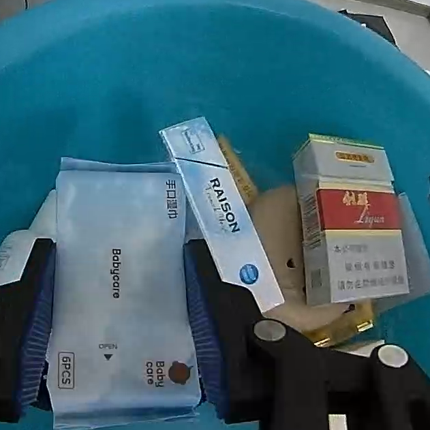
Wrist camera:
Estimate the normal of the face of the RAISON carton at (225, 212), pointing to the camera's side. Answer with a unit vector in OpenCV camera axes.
(0.30, -0.22, -0.93)

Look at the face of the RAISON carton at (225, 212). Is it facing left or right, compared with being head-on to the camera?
Right.

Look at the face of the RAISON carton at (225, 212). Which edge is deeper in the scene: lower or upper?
The upper edge.

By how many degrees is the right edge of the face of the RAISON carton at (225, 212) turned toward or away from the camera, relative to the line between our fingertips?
Away from the camera by 4°.

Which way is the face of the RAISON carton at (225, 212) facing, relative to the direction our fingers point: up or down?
Up.

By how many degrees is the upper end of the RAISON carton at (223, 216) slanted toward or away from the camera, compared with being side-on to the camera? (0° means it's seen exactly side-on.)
Away from the camera by 4°.

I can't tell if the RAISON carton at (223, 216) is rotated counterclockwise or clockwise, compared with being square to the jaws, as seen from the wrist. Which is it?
Counterclockwise.

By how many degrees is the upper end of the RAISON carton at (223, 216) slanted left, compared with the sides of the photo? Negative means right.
25

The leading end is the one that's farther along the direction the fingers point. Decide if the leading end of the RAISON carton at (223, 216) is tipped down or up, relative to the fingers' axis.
Up.

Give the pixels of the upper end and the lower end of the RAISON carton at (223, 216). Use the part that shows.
(177, 121) and (266, 311)

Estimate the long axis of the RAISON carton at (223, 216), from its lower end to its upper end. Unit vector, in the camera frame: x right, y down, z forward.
(-0.43, -0.90, 0.08)

